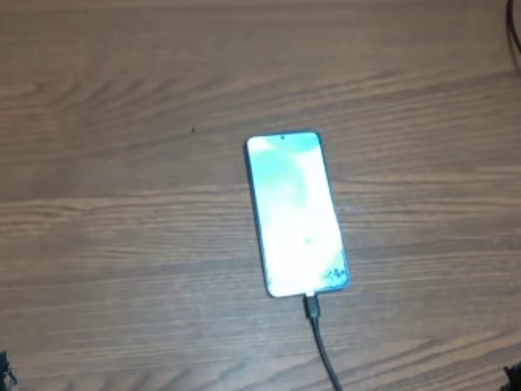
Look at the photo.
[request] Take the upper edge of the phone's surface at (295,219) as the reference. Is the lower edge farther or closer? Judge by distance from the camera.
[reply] Closer
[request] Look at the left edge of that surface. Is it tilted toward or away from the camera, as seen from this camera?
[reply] Toward
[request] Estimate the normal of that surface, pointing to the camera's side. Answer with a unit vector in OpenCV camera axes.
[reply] (0.10, -0.35, -0.93)
